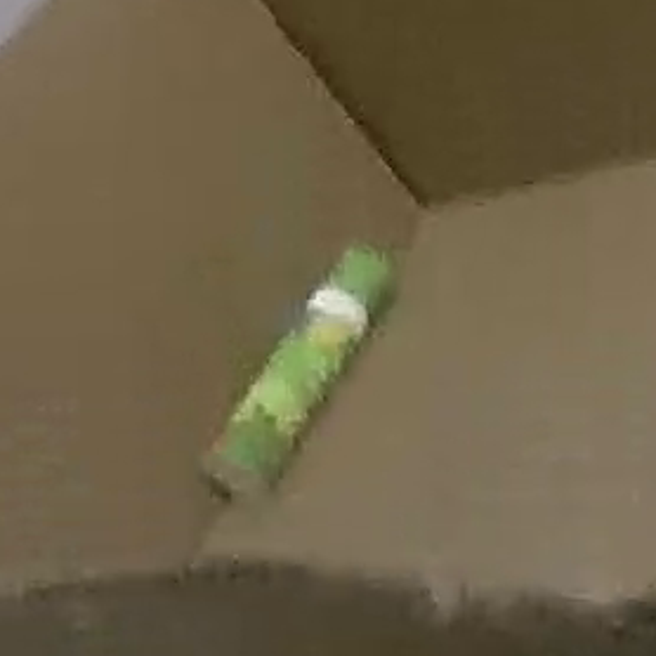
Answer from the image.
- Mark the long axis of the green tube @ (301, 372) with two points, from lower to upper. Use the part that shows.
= (220, 498) and (384, 248)
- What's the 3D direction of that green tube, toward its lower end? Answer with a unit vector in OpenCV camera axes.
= [-0.49, 0.72, -0.49]
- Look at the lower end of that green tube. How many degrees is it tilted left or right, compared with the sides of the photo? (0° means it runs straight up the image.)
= 33° left
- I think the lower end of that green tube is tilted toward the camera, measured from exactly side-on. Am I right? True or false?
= true
